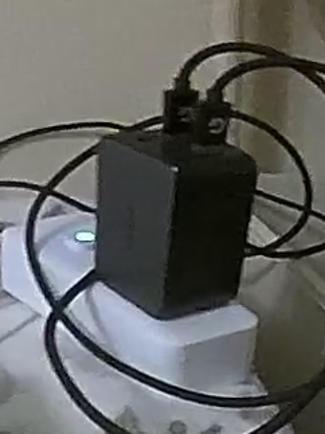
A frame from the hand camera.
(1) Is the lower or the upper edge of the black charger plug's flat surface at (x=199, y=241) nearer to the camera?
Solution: Upper
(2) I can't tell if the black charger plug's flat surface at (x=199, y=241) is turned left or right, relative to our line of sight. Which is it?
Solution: Right
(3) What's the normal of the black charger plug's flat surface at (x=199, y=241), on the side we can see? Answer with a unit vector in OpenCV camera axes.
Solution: [0.59, 0.39, -0.71]
